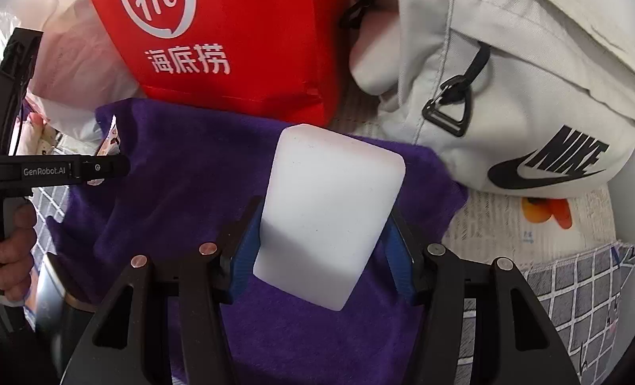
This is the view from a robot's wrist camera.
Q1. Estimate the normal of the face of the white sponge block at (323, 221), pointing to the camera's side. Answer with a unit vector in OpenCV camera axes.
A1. [-0.26, 0.28, -0.92]

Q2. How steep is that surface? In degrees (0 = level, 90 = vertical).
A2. 41°

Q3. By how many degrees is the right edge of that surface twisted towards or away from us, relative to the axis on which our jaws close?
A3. Towards us by 14°

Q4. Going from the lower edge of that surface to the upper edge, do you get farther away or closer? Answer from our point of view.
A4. Closer

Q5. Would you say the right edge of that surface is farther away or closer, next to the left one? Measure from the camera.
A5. Closer

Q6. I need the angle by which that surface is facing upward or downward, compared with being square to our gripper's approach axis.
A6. Upward by 10°

